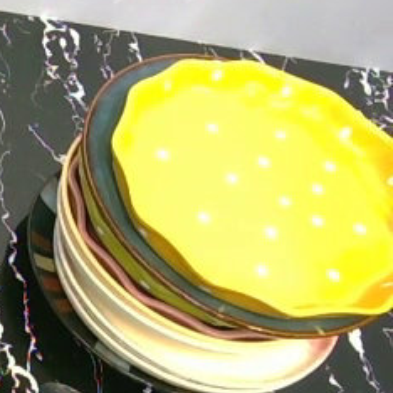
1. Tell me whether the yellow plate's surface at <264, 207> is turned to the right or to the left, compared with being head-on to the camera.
right
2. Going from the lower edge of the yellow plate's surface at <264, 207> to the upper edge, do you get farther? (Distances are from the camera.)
yes
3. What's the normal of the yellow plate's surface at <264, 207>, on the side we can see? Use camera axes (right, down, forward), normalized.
(0.47, -0.59, -0.65)
